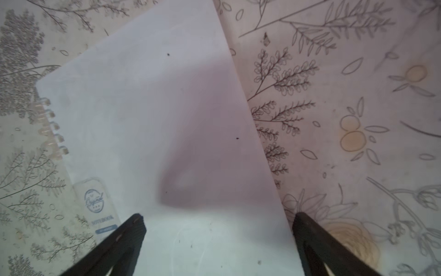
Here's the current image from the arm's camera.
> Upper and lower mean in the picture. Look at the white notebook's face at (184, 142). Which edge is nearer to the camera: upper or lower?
the upper edge
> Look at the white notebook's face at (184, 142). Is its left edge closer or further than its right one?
further
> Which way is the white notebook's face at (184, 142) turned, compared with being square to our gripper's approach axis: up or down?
up
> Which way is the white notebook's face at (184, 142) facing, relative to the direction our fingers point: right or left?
left
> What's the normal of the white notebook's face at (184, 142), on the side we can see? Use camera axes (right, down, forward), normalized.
(-0.16, 0.11, -0.98)
